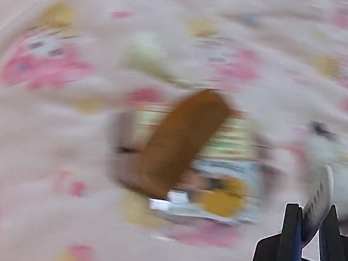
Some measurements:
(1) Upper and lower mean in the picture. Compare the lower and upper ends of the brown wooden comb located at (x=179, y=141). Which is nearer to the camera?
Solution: the lower end
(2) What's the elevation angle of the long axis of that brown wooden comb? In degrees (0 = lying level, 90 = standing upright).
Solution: 2°
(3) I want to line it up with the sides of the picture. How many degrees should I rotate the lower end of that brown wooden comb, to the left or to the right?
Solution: turn it to the right by 38°
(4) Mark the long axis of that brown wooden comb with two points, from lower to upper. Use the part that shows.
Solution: (x=142, y=191) and (x=218, y=93)
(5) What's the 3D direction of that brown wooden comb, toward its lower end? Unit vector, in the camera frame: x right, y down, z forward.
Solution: (-0.57, 0.67, -0.49)
